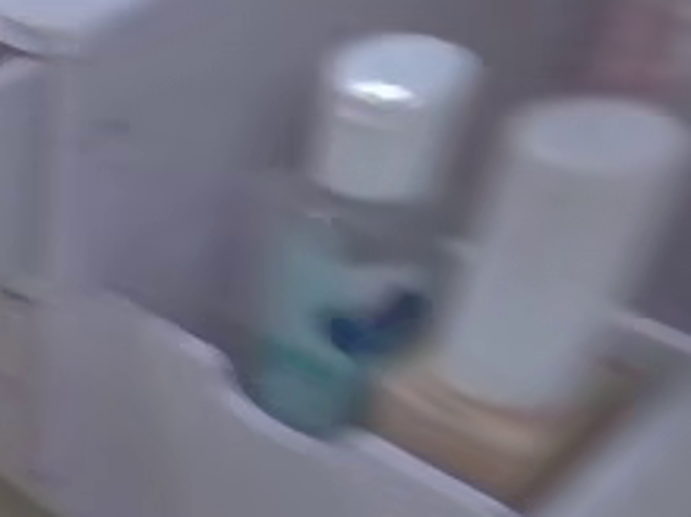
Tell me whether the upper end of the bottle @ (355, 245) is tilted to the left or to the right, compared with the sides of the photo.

right

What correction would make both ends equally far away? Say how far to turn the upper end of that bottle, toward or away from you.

turn it 24° away from me

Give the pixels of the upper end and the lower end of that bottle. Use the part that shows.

(407, 35) and (309, 433)

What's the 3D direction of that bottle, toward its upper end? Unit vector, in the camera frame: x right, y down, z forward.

(0.15, -0.90, -0.41)

